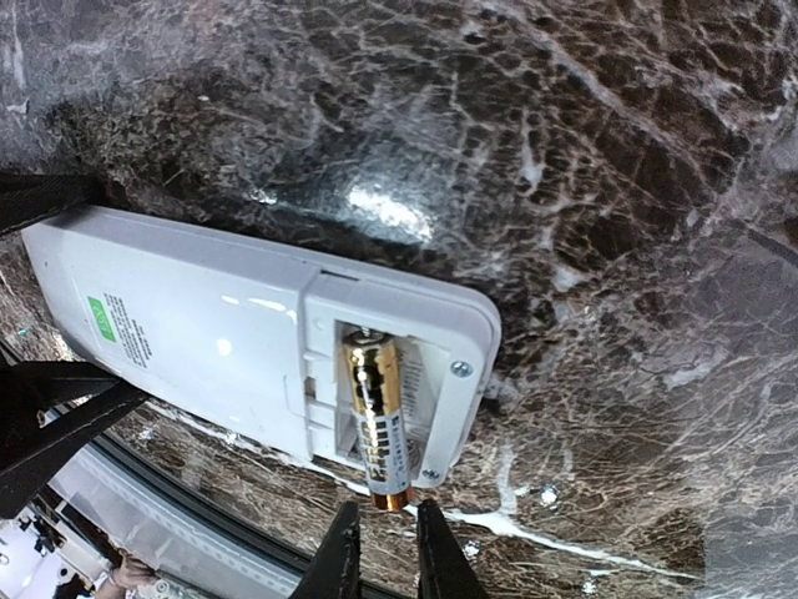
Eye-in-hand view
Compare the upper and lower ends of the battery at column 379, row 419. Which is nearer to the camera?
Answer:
upper
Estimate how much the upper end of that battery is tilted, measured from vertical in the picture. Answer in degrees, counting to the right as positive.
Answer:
-7
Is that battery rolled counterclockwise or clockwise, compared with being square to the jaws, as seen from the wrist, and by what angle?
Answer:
CCW by 4 deg
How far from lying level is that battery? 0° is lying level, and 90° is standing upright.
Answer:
11 deg
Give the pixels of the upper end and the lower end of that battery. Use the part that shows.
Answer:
column 369, row 328 and column 390, row 510
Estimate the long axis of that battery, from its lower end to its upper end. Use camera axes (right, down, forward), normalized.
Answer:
(-0.07, -0.93, -0.36)
